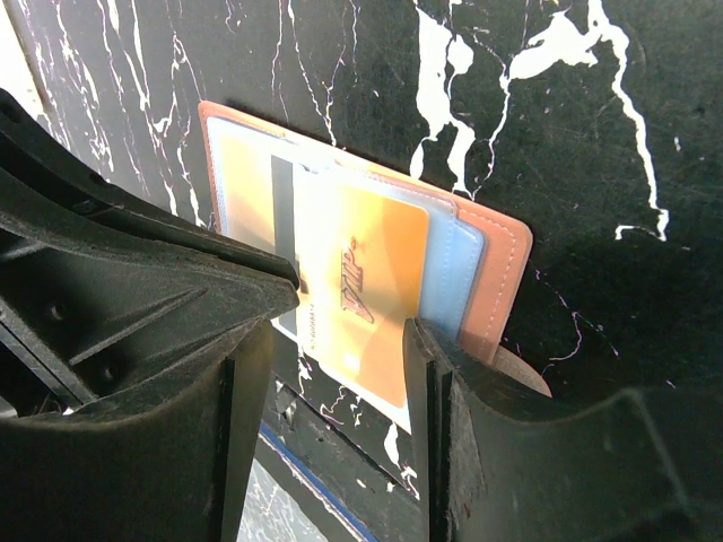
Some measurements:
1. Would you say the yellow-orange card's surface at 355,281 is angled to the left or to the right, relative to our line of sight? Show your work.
Normal (right, down, forward): x=-0.65, y=0.35, z=-0.67
Result: Left
